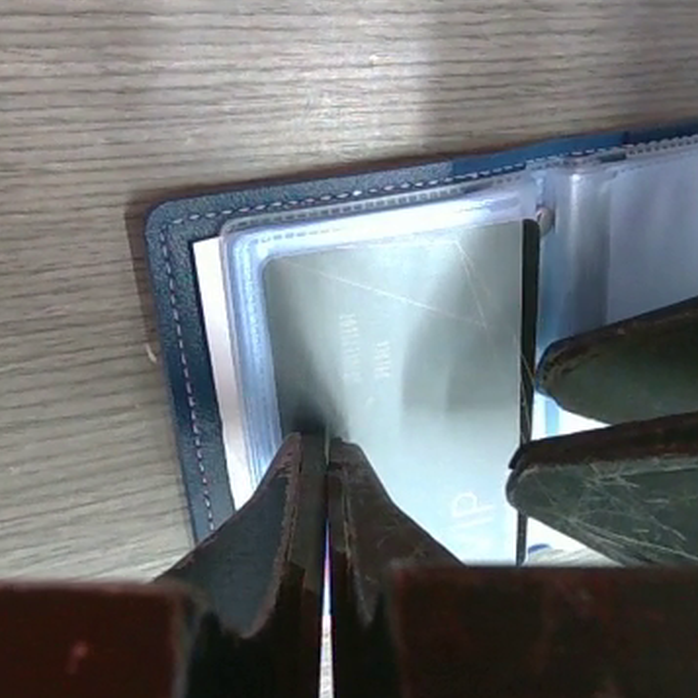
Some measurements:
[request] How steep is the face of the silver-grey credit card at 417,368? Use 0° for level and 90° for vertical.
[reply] 4°.
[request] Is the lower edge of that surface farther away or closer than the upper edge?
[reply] Farther away.
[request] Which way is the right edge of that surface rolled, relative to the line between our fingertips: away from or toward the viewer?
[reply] Away.
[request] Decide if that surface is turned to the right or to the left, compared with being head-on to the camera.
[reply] Right.
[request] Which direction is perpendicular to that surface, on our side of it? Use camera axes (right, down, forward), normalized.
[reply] [0.33, 0.32, -0.88]
